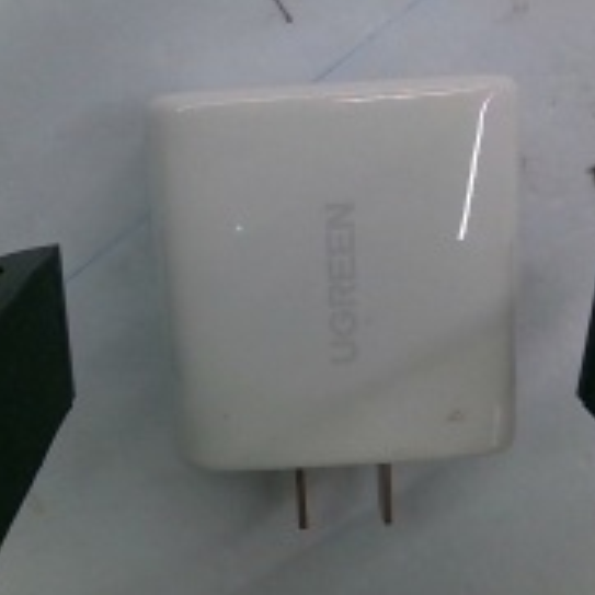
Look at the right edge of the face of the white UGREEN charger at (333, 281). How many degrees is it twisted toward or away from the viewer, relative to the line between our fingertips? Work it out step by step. Normal (right, down, forward): (0.04, 0.19, -0.98)
Line between the fingertips: (1.00, 0.00, 0.05)
Result: toward by 1 deg
